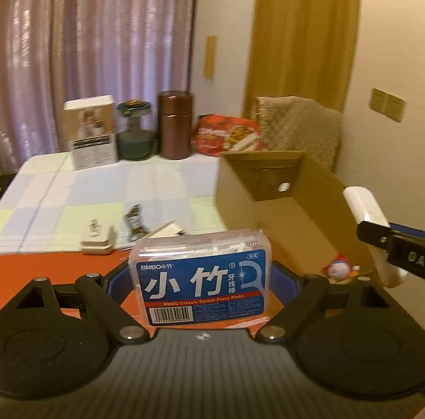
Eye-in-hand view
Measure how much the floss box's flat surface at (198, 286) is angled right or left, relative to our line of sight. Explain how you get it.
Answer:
Normal (right, down, forward): x=0.16, y=0.11, z=-0.98
Result: 6° right
